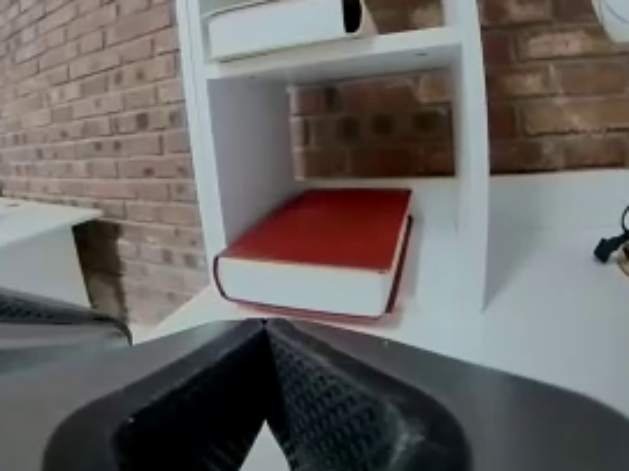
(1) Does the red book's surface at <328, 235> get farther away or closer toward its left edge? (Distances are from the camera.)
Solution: farther away
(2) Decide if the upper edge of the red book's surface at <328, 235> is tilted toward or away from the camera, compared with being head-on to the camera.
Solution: away
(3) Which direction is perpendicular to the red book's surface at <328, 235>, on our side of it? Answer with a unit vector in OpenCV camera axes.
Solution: [-0.09, -0.93, -0.36]
